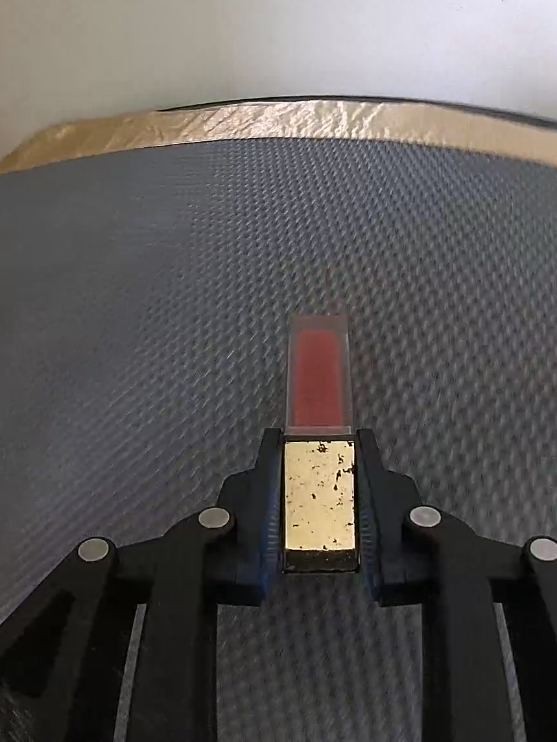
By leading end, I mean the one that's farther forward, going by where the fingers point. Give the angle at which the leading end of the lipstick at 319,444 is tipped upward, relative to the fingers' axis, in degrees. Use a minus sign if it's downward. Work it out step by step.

Ends: upper 318,315; lower 320,572
Axis, lower to upper (right, down, forward): x=0.06, y=-0.82, z=0.58
Fingers: x=0.09, y=-0.33, z=0.94
Result: 35

